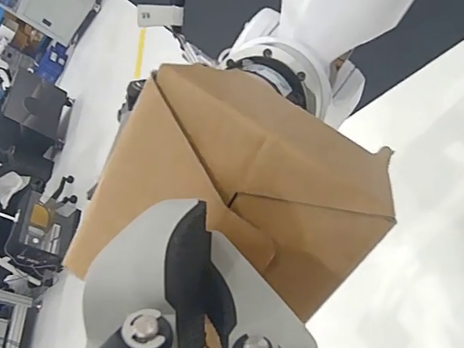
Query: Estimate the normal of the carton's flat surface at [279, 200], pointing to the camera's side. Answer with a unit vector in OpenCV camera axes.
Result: (-0.06, 0.18, -0.98)
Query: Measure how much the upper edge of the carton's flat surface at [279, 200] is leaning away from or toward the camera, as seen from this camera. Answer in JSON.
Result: {"direction": "toward", "degrees": 14}
